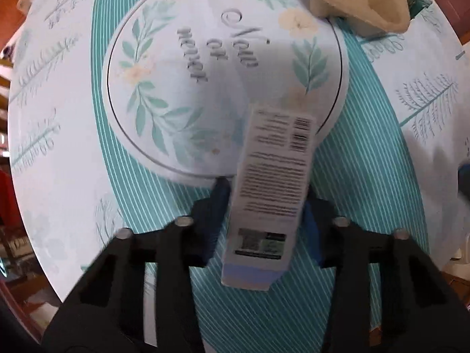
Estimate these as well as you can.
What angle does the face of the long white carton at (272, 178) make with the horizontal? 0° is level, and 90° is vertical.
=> 3°.
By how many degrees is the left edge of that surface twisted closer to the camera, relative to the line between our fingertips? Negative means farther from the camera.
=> 4
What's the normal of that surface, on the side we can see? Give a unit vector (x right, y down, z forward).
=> (-0.06, 0.04, -1.00)
